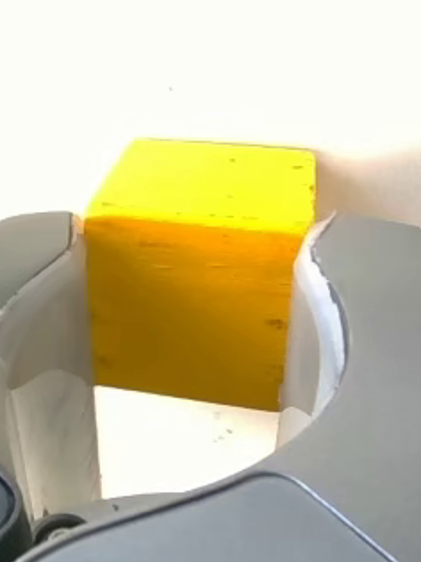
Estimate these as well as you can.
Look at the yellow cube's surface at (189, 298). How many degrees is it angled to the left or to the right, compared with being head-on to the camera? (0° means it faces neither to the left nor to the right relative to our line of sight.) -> 12 deg left.
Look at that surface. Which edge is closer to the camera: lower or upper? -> Upper.
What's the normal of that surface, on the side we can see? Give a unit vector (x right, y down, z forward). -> x=-0.15, y=0.45, z=-0.88
